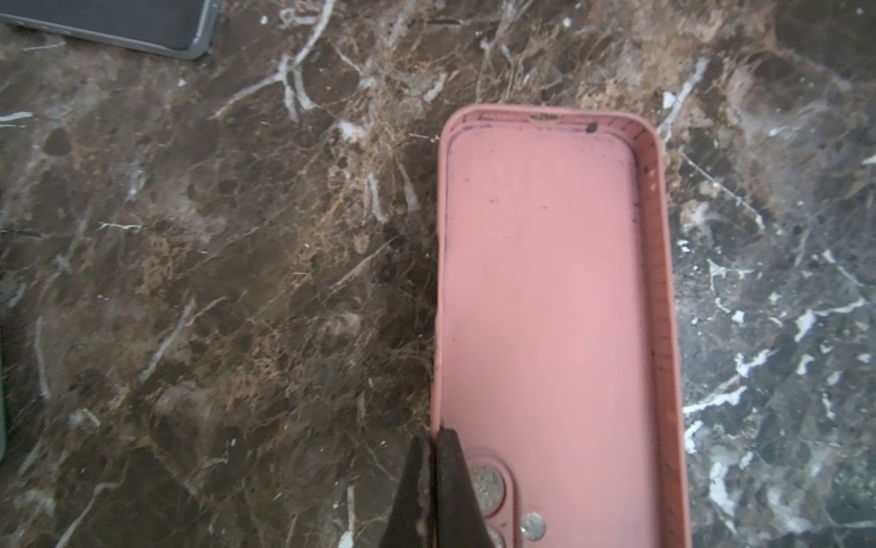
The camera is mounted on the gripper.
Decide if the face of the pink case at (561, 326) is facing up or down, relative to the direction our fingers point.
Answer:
up
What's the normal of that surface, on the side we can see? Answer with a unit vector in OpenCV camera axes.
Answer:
[0.06, -0.07, -1.00]
